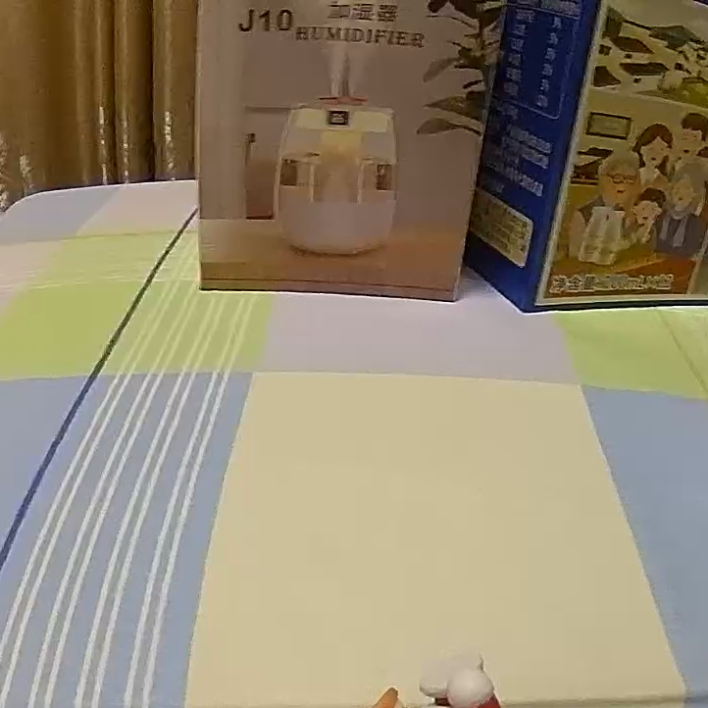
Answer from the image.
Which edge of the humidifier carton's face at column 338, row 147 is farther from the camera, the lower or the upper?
Lower

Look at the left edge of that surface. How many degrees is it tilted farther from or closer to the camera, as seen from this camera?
3 degrees farther

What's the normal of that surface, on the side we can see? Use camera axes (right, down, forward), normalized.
[-0.02, 0.51, -0.86]

